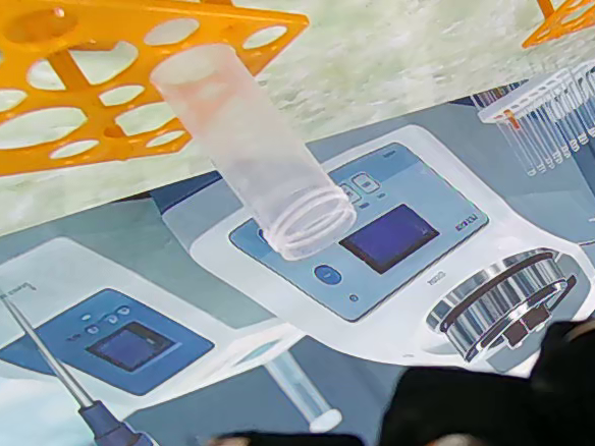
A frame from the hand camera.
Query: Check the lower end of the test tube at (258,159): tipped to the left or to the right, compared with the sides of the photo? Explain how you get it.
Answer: Ends: lower (326,247); upper (178,52)
Result: Right
